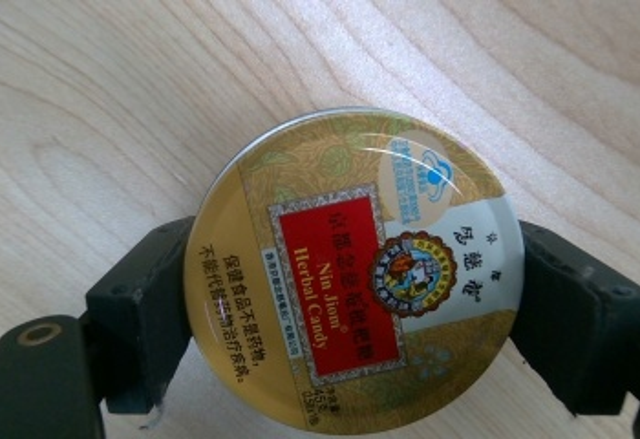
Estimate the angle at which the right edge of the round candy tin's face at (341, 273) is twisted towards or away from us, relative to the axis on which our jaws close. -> away from us by 2 deg
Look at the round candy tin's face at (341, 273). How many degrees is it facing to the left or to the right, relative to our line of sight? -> to the right by 7 deg
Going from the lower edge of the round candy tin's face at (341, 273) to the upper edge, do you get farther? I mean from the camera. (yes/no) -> no
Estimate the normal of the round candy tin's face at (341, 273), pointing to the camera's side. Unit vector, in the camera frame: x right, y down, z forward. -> (0.06, 0.23, -0.97)
